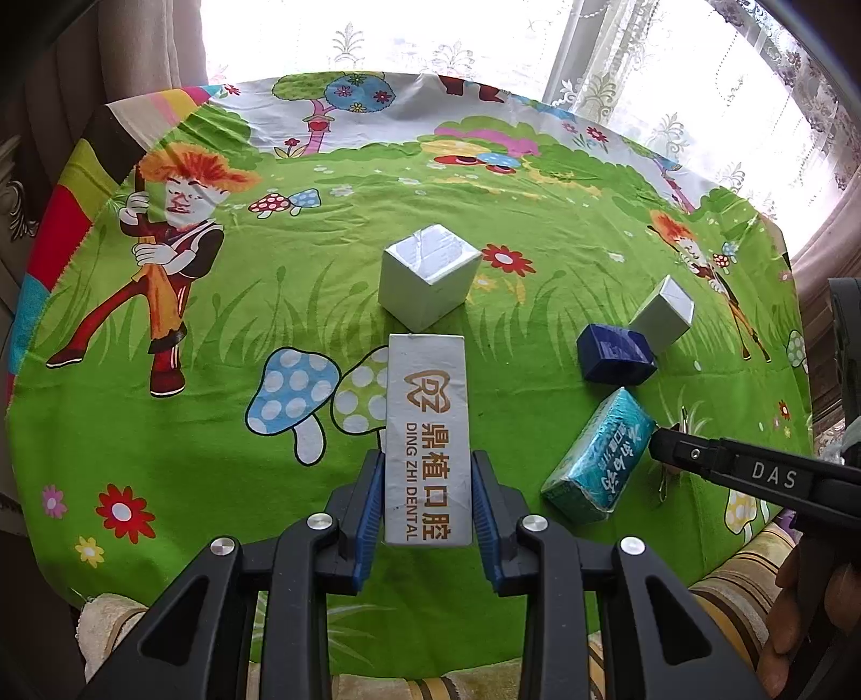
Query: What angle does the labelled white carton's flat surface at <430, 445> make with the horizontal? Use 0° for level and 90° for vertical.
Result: 8°.
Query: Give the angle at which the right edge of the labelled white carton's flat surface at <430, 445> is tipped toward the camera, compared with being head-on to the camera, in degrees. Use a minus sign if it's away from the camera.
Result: -5
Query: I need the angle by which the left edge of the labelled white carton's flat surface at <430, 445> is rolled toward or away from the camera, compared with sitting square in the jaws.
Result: 3° toward.
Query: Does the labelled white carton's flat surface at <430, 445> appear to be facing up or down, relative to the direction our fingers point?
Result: Up.
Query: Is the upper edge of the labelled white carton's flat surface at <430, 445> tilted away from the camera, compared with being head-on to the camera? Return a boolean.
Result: True
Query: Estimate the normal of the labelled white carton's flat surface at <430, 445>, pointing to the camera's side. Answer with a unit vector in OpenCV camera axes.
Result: (0.08, -0.44, -0.90)
